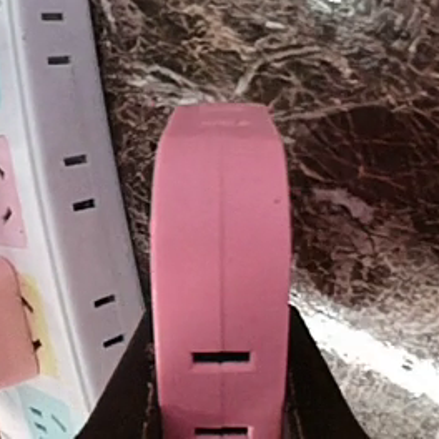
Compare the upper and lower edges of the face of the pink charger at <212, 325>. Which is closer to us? upper
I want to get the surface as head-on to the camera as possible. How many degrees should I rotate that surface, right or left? turn it right by 3 deg
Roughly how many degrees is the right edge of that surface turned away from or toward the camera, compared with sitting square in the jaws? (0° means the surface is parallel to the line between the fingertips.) toward by 2 deg
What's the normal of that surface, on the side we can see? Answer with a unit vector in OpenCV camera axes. [-0.04, 0.32, -0.95]
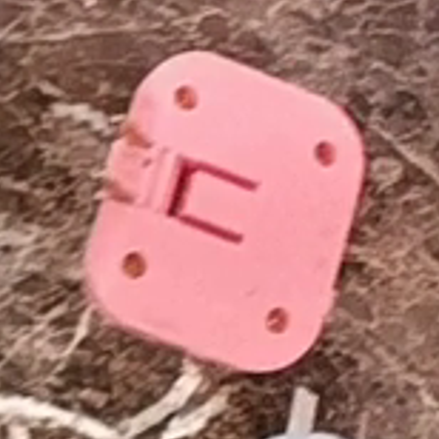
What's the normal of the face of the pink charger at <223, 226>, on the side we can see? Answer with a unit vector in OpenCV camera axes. [0.29, -0.13, -0.95]
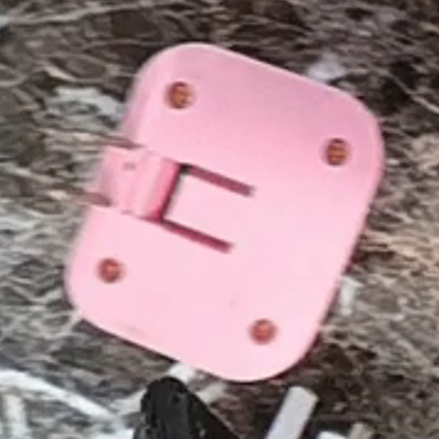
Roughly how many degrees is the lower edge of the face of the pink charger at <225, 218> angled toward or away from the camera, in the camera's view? away by 6 deg
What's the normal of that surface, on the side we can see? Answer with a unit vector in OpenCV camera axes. [-0.02, 0.11, -0.99]
